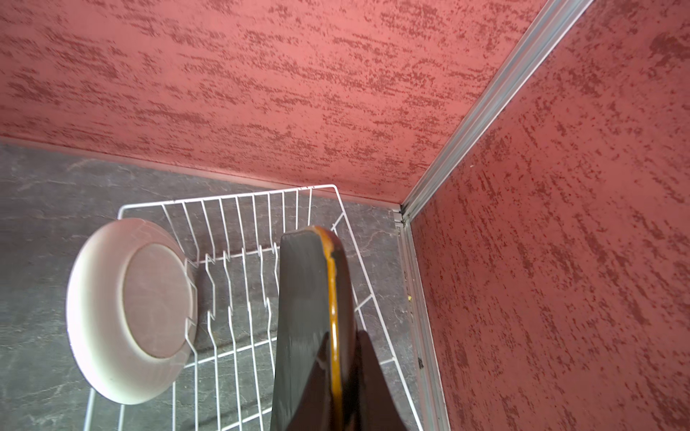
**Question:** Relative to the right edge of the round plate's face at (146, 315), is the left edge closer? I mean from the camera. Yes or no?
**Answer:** Yes.

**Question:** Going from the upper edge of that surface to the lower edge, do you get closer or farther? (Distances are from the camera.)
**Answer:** Closer.

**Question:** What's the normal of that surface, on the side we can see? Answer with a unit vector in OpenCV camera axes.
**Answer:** x=0.96, y=-0.23, z=0.13

